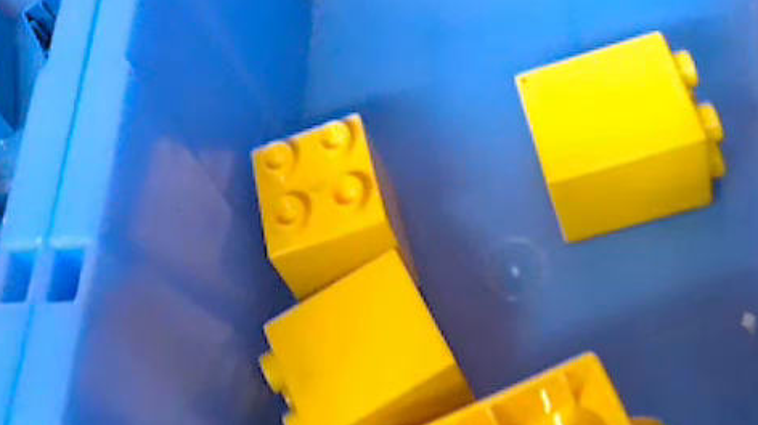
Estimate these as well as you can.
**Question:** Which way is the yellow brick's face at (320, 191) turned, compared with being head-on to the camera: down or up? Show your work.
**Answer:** Normal (right, down, forward): (-0.20, -0.38, -0.90)
Result: Up.

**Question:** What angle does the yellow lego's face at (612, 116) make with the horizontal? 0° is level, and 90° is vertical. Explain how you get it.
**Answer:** Normal (right, down, forward): (-0.23, -0.38, -0.90)
Up: (-0.24, -0.46, -0.86)
Result: 5°.

